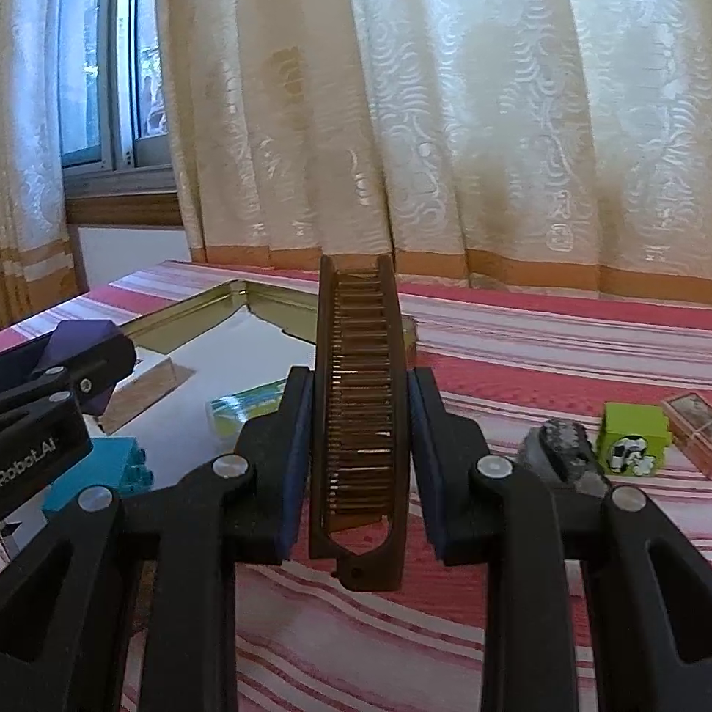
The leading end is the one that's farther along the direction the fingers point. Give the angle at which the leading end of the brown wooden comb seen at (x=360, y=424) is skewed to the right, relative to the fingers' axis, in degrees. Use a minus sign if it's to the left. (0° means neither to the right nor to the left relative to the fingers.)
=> 1
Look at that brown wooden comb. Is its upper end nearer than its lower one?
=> nope
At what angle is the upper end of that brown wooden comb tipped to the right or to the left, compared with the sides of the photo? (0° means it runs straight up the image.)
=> to the right by 1°
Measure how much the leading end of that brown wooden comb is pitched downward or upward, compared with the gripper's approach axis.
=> upward by 34°
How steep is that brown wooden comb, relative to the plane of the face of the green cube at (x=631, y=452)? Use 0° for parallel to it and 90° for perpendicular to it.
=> 49°
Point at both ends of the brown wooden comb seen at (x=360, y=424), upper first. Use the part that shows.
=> (x=361, y=256) and (x=358, y=590)
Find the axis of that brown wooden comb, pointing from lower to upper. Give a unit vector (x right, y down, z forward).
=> x=0.02, y=-0.87, z=0.50
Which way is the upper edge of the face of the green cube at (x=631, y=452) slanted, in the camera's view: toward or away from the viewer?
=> toward the viewer
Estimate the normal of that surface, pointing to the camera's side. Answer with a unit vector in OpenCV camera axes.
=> x=-0.40, y=0.39, z=-0.83
